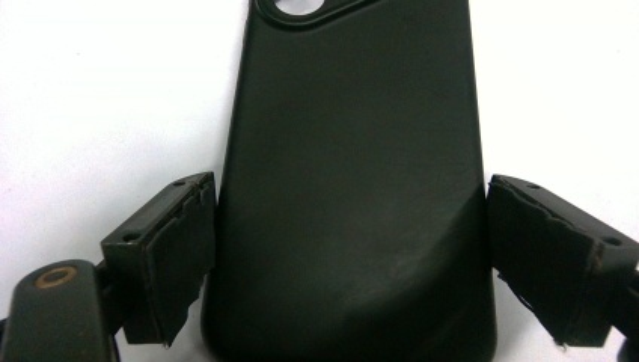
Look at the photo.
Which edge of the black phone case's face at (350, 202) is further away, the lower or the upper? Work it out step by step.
Normal (right, down, forward): (-0.02, -0.28, -0.96)
Result: The upper edge
